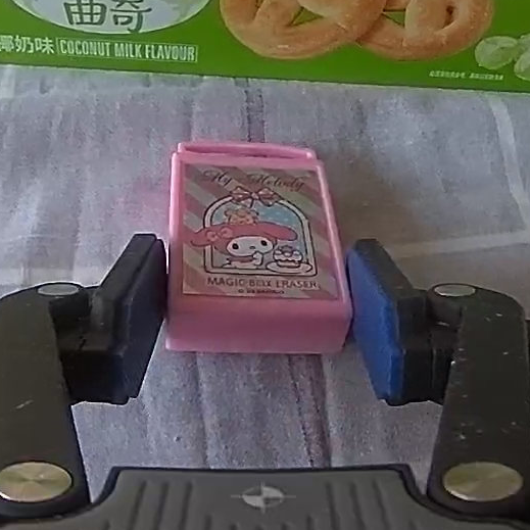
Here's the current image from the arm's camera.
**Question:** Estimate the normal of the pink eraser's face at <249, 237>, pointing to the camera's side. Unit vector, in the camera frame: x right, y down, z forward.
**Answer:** (0.10, -0.64, -0.76)

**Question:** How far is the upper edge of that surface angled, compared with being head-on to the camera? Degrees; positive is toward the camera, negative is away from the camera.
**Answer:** -42

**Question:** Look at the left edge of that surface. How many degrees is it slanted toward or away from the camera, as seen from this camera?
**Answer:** toward the camera by 7°

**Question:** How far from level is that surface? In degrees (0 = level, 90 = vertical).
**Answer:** 4°

